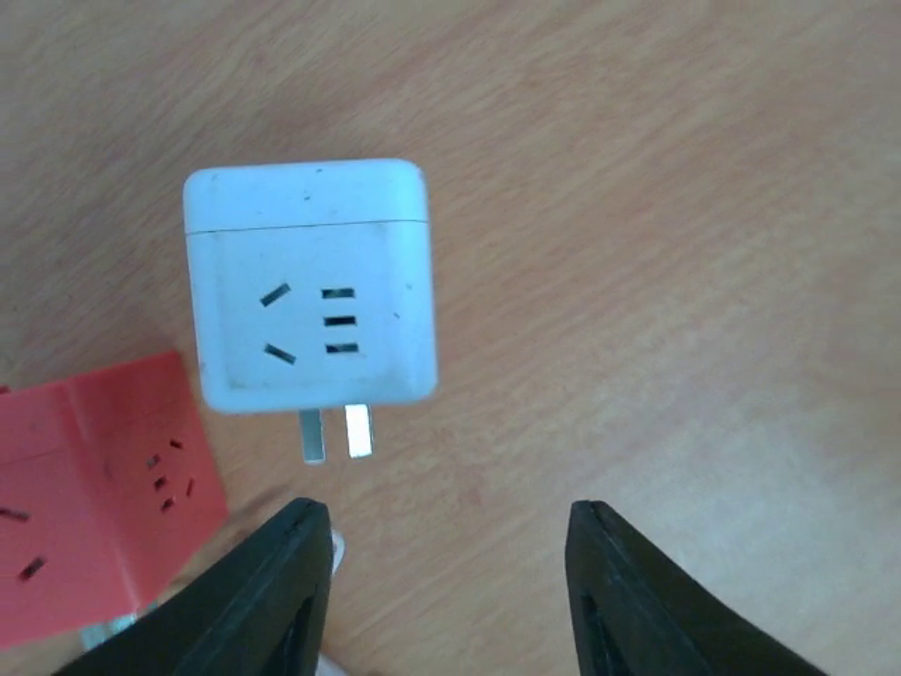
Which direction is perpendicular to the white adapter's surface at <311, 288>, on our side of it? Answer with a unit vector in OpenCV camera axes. [0.05, 0.12, -0.99]
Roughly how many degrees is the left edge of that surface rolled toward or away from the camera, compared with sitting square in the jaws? 3° toward the camera
